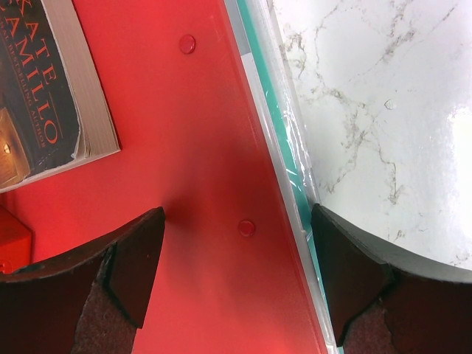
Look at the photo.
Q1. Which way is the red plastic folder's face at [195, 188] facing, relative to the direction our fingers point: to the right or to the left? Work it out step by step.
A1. Normal (right, down, forward): [-0.33, 0.19, -0.93]
Fingers: [0.01, -0.77, 0.64]
Result: Left.

